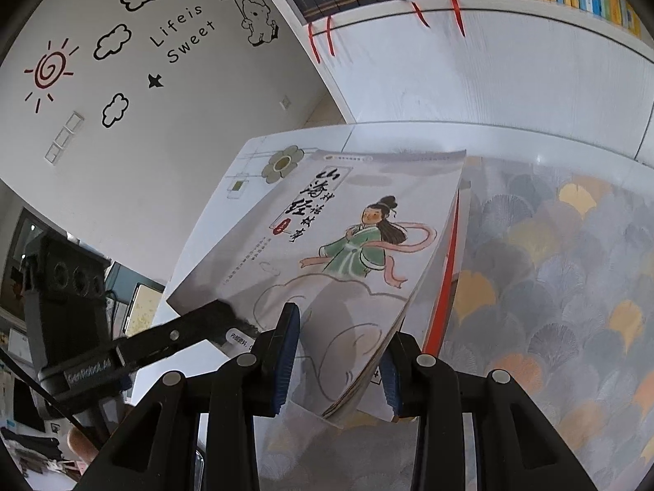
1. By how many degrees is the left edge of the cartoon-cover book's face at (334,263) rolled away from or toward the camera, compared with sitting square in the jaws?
Away by 17°.
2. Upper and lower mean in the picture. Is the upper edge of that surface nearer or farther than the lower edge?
Farther.
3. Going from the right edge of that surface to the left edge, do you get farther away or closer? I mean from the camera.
Farther away.
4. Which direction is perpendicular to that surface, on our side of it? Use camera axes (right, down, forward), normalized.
x=-0.31, y=-0.70, z=-0.65
